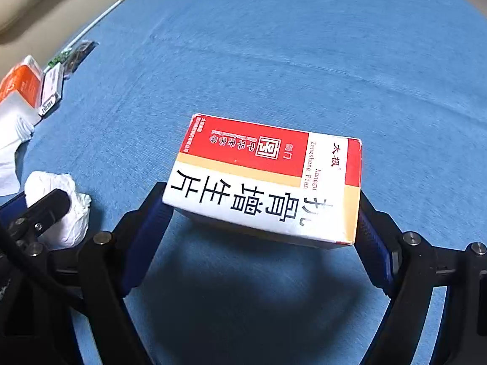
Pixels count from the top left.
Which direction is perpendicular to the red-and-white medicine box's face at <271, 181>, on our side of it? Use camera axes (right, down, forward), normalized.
(-0.12, -0.30, -0.95)
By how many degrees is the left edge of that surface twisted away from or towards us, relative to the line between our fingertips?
5° away
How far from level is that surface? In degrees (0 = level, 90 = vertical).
10°
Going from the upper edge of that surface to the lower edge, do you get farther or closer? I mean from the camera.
closer
